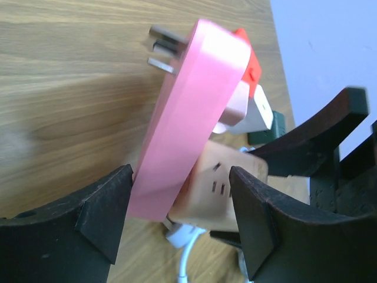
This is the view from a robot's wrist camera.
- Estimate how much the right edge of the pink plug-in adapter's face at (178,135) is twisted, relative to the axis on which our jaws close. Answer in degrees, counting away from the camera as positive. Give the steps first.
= Normal (right, down, forward): (0.10, 0.50, -0.86)
Line between the fingertips: (1.00, -0.01, -0.01)
Result: 6
